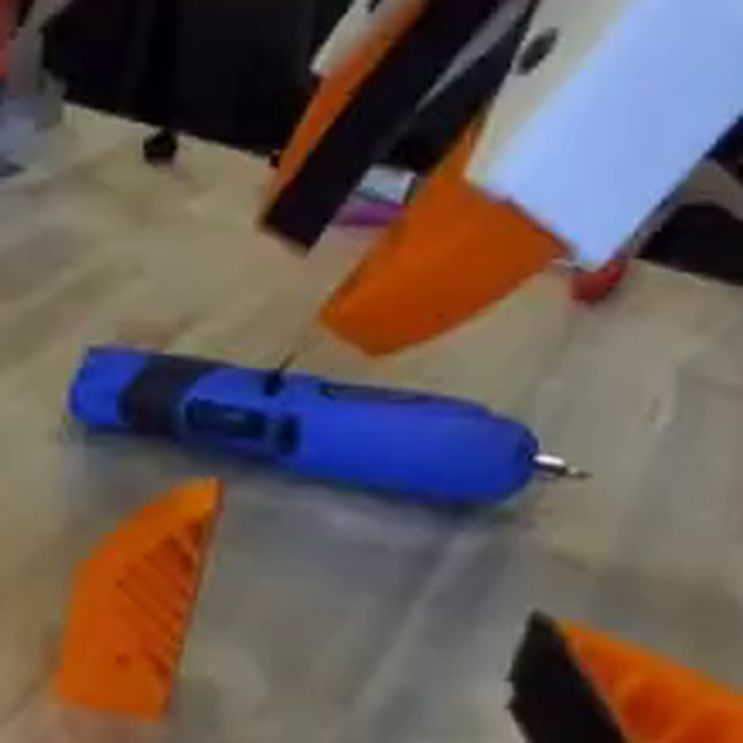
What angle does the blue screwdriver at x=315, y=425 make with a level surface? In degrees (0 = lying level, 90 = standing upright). 2°.
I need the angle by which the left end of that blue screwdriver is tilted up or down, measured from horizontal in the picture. Up by 11°.
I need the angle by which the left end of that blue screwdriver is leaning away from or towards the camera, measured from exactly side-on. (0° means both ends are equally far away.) 0°.
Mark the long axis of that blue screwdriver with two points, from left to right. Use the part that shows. x=73, y=377 and x=583, y=479
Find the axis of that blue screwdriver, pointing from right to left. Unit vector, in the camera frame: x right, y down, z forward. x=-0.97, y=-0.22, z=-0.04
